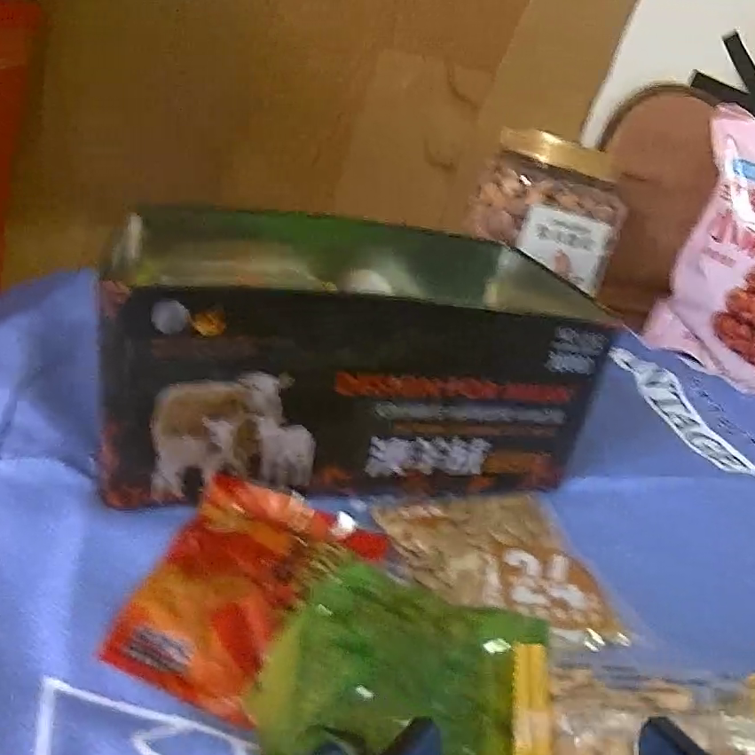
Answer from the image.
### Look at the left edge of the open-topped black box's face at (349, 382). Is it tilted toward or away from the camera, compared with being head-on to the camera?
Toward the camera.

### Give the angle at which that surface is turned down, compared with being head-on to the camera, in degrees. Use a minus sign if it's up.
27

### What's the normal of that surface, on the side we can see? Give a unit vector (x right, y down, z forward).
[0.28, 0.43, -0.86]

